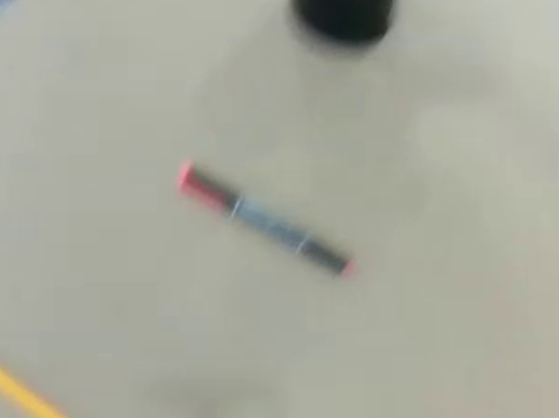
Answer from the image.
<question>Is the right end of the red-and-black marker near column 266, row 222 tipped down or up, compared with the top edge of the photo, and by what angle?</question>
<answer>Down by 30 degrees</answer>
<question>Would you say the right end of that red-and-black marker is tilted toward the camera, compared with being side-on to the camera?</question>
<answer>Yes</answer>
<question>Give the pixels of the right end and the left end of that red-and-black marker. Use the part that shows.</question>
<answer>column 352, row 272 and column 178, row 173</answer>
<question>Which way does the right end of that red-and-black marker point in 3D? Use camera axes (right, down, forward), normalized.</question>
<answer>x=0.86, y=0.48, z=-0.15</answer>
